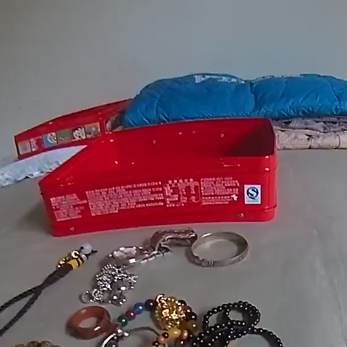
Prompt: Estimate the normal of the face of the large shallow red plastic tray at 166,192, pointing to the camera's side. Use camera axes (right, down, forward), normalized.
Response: x=-0.20, y=0.28, z=-0.94

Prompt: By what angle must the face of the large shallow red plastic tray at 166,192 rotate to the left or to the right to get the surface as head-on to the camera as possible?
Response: turn it 13 degrees right

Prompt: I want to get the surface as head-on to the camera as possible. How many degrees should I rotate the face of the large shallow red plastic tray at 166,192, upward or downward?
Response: turn it 20 degrees up

